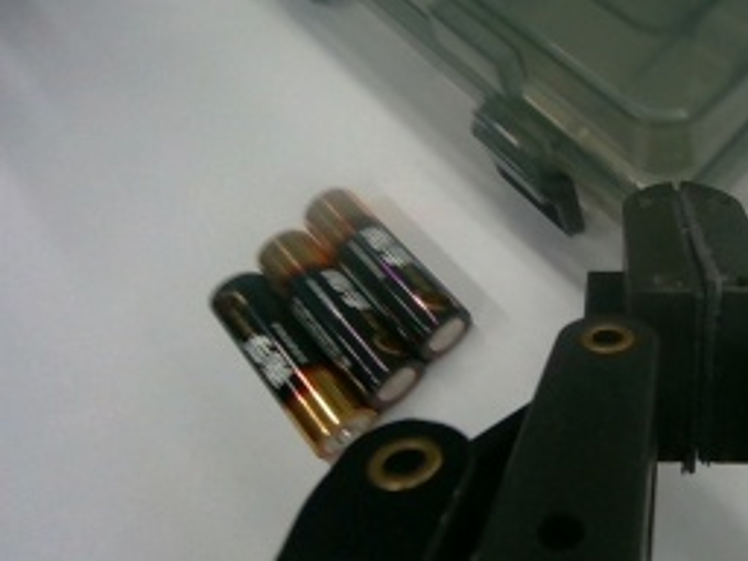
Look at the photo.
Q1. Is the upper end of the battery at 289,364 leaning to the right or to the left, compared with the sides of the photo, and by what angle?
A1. 37 deg left

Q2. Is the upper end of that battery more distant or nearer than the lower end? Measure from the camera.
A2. More distant

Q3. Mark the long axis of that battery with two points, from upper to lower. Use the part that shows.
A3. 226,282 and 350,444

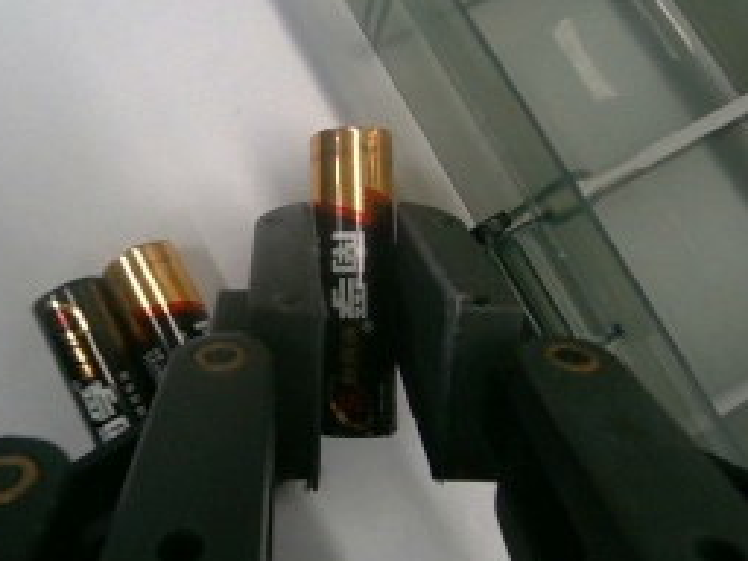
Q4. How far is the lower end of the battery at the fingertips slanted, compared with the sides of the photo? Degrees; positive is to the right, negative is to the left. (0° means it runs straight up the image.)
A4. 3

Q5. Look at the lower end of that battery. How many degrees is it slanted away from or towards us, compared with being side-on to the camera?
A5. 5 deg away

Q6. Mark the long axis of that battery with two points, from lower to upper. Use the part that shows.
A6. 365,436 and 349,126

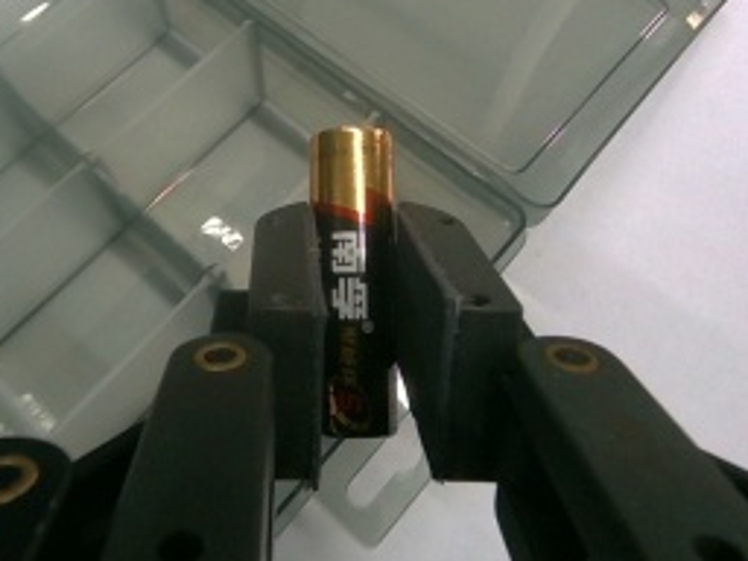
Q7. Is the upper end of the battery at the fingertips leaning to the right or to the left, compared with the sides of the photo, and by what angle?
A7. 2 deg left

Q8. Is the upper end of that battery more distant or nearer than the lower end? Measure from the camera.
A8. More distant

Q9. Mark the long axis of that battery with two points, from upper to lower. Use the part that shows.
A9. 352,126 and 362,436

